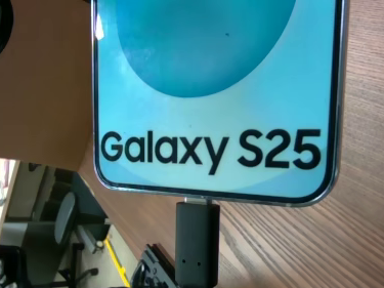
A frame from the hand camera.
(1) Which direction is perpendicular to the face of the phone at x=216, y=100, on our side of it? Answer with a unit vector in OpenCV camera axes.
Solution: (-0.47, -0.06, -0.88)
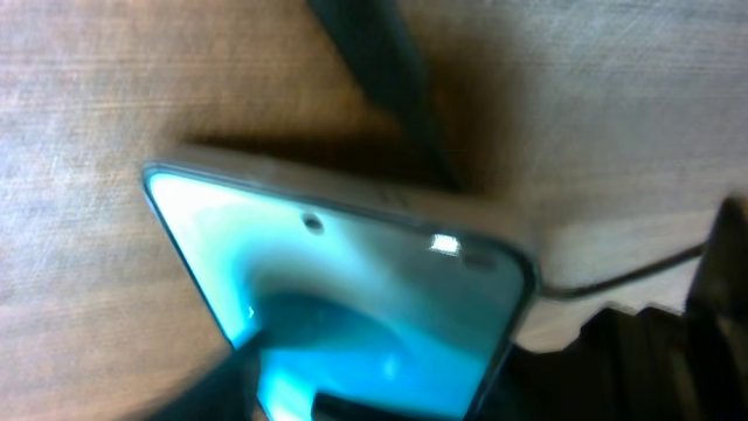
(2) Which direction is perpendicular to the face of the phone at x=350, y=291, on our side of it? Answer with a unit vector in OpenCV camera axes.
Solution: (-0.22, 0.55, -0.81)
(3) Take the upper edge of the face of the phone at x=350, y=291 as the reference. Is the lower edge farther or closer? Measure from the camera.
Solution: Farther.
